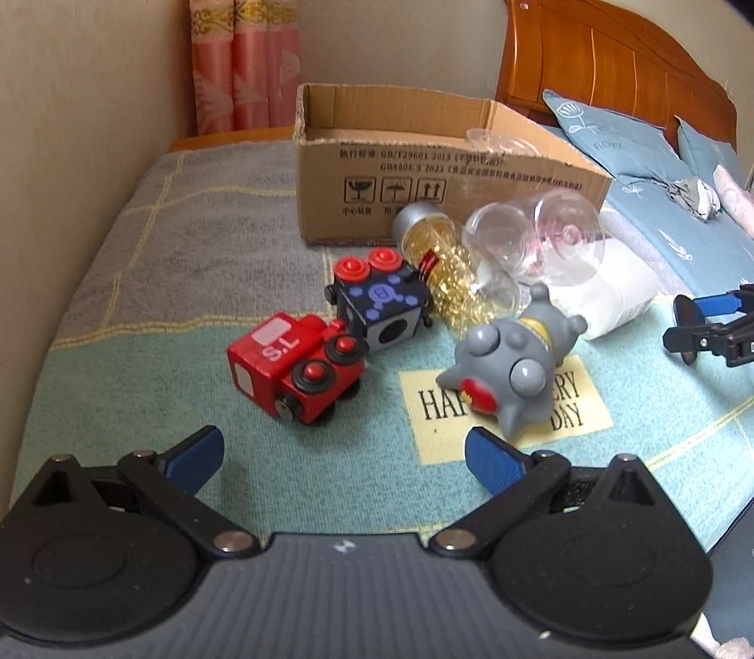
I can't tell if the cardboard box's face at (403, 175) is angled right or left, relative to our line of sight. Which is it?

Right

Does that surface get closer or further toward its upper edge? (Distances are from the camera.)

Closer

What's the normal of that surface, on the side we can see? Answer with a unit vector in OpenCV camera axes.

x=0.18, y=0.73, z=-0.66

